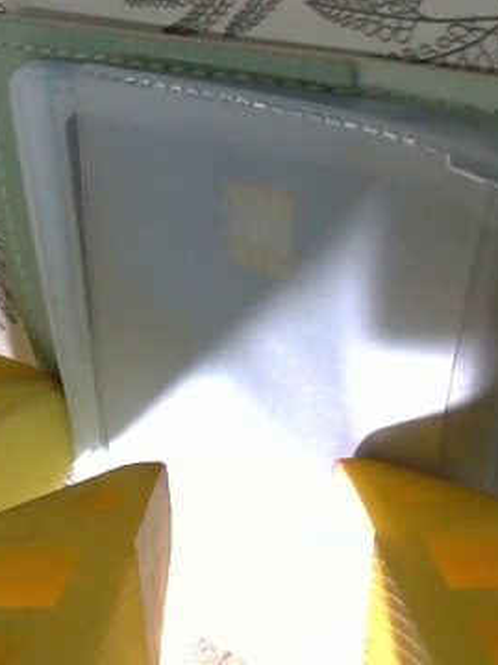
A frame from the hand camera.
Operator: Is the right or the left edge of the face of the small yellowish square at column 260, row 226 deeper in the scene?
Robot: Left.
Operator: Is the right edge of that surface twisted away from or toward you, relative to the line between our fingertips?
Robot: Toward.
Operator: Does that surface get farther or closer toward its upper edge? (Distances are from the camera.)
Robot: Closer.
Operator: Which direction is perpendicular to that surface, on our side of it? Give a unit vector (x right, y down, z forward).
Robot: x=-0.52, y=0.47, z=-0.71
